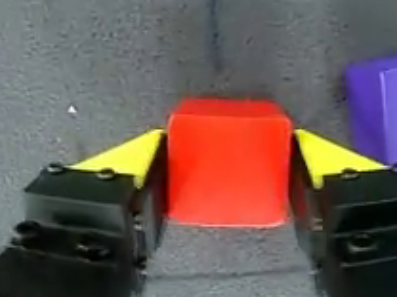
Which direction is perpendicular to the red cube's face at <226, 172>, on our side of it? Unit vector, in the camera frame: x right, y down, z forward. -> [-0.10, 0.15, -0.98]
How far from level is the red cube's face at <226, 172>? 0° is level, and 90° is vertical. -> 6 degrees
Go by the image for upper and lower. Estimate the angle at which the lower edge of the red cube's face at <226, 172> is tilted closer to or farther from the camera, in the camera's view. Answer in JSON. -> {"direction": "farther", "degrees": 12}
